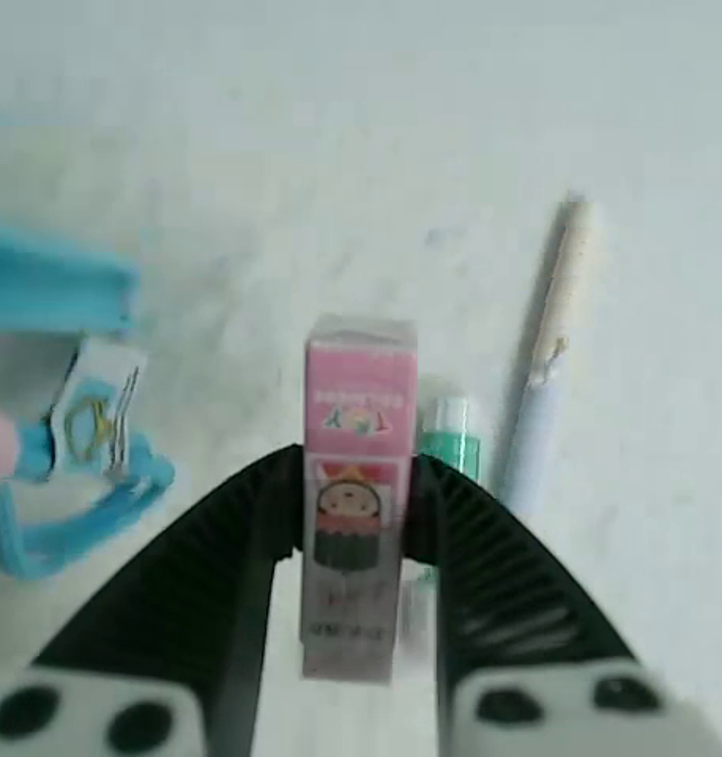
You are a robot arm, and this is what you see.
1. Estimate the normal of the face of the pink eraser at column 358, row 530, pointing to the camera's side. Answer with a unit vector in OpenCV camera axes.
[-0.02, 0.28, -0.96]
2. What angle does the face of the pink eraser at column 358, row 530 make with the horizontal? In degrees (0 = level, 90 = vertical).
34 degrees
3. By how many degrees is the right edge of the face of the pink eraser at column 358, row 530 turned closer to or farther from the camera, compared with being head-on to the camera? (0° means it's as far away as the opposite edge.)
Closer to the camera by 1 degree
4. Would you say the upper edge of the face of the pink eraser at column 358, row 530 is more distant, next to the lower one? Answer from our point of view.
No
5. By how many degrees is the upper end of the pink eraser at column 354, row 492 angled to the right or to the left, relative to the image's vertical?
To the right by 1 degree
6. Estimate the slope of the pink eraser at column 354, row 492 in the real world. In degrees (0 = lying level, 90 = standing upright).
33 degrees
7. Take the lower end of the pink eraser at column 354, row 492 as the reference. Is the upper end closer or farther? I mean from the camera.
Closer
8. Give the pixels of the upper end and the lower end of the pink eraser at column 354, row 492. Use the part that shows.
column 356, row 317 and column 351, row 683
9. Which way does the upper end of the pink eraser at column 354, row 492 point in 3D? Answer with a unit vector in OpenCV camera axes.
[0.01, -0.96, -0.27]
